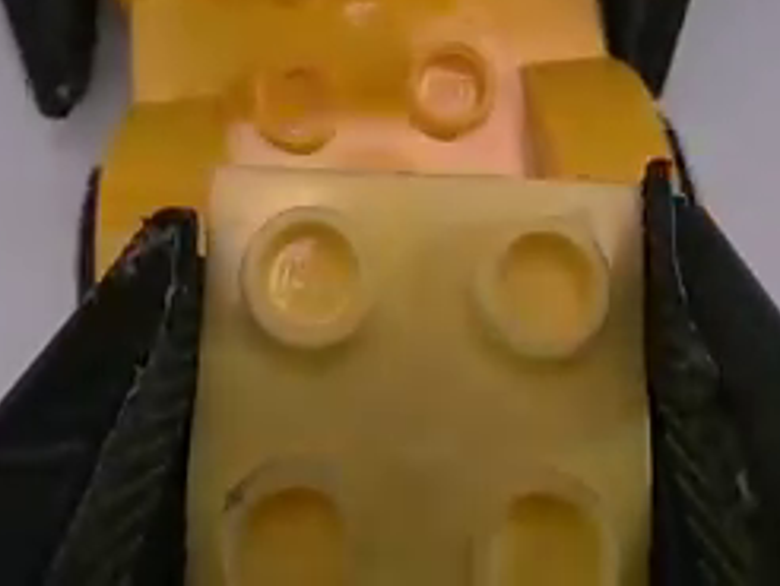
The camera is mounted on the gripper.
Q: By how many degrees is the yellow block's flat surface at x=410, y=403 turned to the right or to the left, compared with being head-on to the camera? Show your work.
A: Normal (right, down, forward): x=-0.02, y=0.04, z=-1.00
Result: 0 degrees
